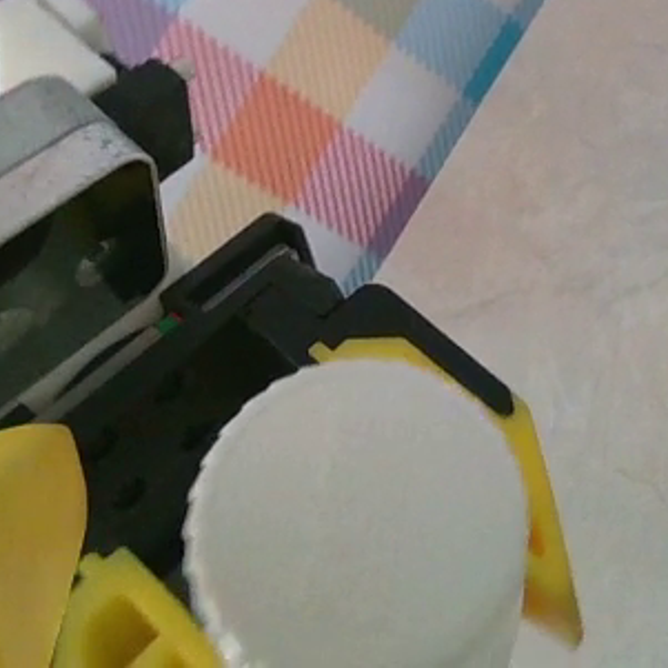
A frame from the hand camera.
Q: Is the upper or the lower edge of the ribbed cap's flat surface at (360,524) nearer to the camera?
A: lower
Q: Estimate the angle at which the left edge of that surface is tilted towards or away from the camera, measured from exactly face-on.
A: 3° away
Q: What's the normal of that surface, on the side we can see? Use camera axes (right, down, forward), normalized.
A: [-0.08, -0.46, -0.88]
